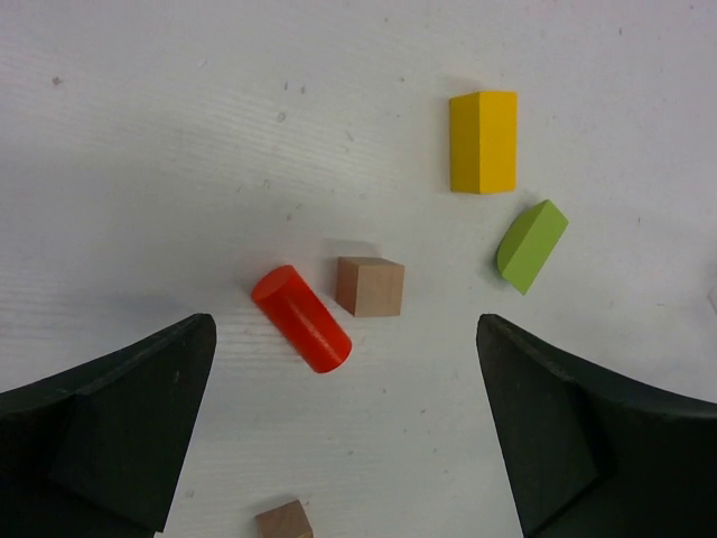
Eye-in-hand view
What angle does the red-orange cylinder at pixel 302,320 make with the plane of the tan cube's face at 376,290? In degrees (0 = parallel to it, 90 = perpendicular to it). 1°
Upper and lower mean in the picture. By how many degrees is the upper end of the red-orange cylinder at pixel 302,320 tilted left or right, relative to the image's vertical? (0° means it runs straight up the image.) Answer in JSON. {"direction": "left", "degrees": 39}
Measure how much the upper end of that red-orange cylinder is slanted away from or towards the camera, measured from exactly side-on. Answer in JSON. {"direction": "towards", "degrees": 22}
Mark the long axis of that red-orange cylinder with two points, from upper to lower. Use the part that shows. 266,275 and 339,365
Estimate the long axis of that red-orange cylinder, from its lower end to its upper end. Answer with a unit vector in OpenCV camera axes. x=-0.54, y=-0.76, z=-0.36
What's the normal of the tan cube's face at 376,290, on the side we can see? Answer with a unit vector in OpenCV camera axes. x=0.39, y=0.18, z=-0.90
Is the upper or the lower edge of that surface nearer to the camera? upper
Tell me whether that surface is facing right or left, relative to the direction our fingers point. right
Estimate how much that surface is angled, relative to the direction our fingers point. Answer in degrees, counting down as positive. -36
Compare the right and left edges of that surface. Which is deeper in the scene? right
